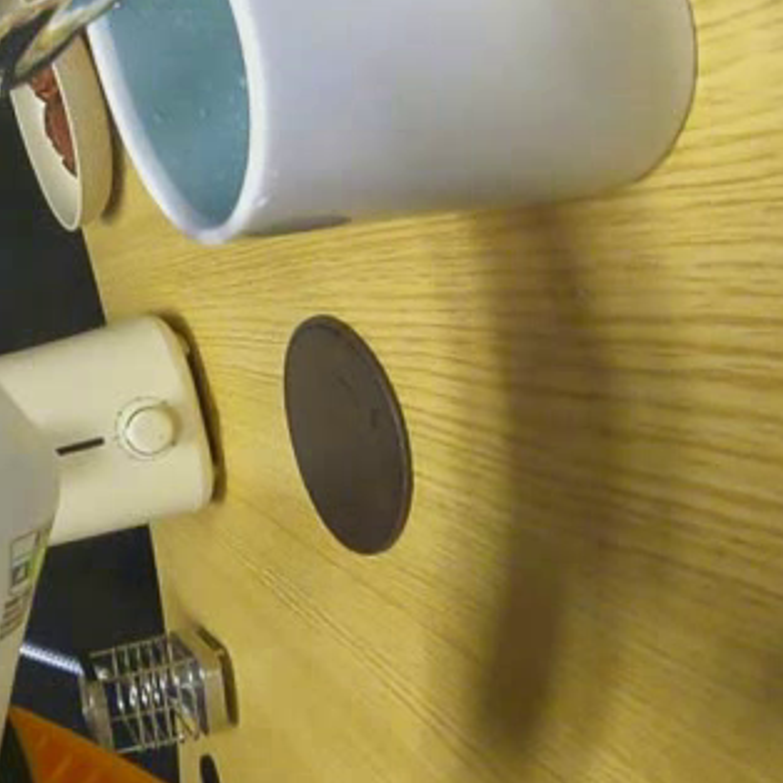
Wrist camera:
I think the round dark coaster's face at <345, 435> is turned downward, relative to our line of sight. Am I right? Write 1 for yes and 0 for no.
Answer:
1
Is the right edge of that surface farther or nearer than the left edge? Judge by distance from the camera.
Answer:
nearer
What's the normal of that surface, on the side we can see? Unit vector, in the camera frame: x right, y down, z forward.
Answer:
x=-0.82, y=0.24, z=-0.51
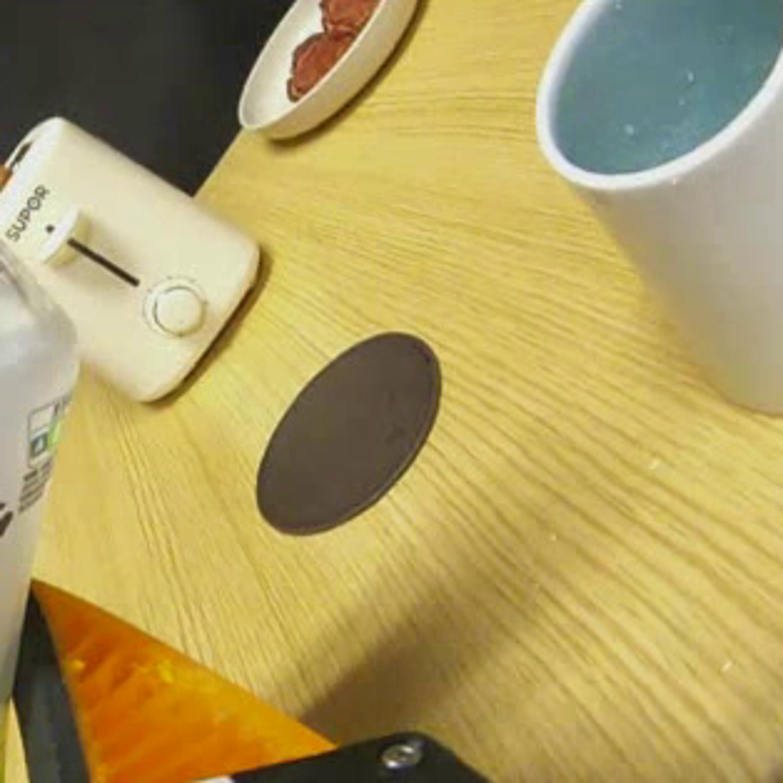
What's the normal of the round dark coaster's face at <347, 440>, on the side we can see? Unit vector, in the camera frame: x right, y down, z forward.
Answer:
x=-0.67, y=-0.47, z=-0.58
